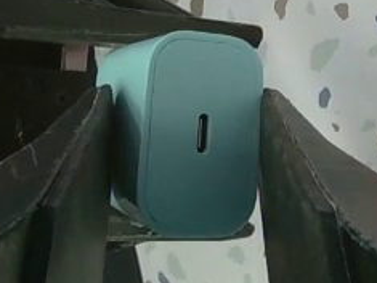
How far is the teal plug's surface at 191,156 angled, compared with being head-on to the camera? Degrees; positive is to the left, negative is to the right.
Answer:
-19
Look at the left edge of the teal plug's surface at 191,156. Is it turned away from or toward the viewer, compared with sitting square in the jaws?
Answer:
Toward the viewer
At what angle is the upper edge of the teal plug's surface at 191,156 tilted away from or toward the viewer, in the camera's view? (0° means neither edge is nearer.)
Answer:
4 degrees toward the viewer
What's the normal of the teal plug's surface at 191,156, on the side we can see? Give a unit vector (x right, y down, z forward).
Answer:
[0.31, 0.04, -0.95]
